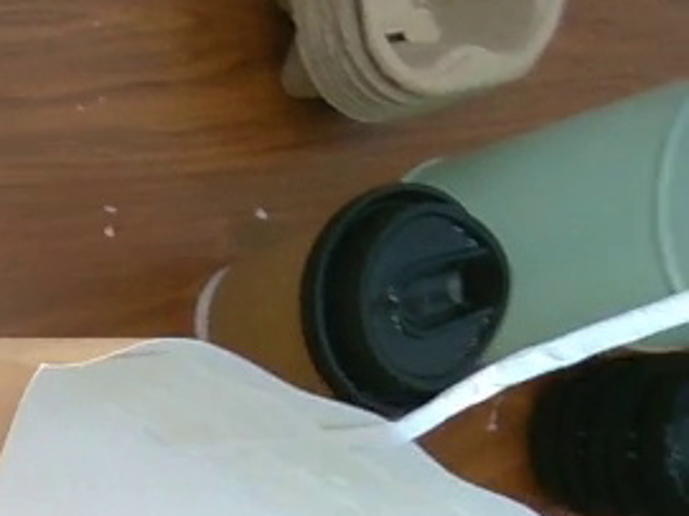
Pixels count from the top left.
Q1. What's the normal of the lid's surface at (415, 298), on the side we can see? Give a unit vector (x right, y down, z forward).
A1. x=0.66, y=-0.12, z=-0.74

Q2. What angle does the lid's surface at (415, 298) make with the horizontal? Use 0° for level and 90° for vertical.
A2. 3 degrees

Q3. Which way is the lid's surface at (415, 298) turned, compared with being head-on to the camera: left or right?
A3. right

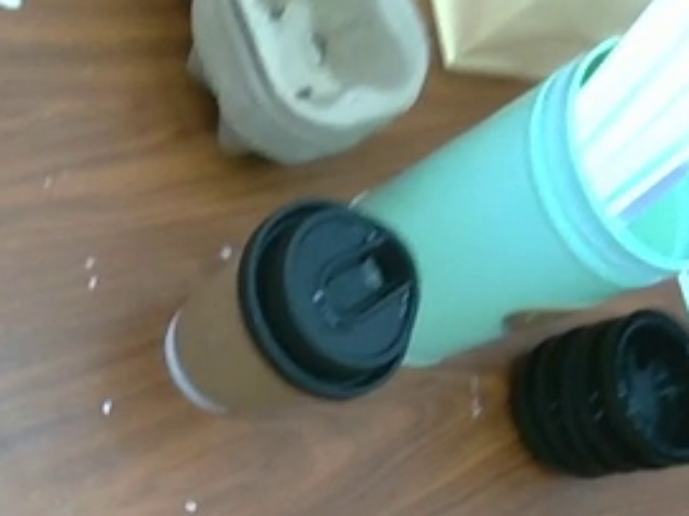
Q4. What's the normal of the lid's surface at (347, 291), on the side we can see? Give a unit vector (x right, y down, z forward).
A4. x=0.62, y=-0.34, z=-0.71

